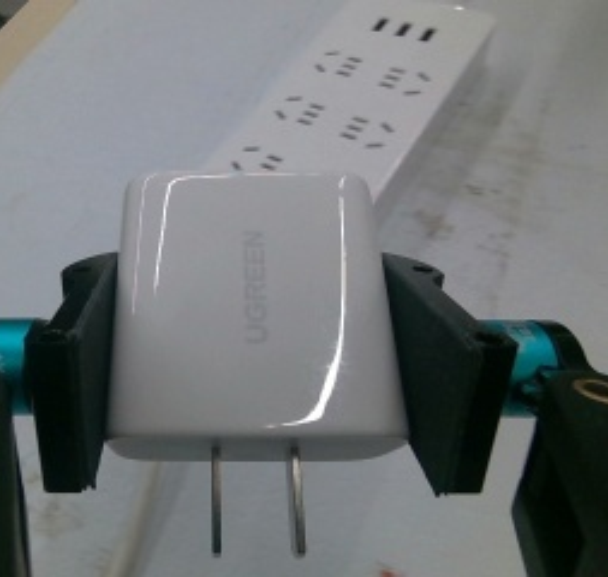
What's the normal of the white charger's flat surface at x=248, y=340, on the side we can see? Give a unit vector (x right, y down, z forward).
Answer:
x=0.11, y=-0.39, z=-0.91
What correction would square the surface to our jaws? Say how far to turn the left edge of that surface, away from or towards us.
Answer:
turn it 4 degrees towards us
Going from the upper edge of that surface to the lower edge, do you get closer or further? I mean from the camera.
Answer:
closer
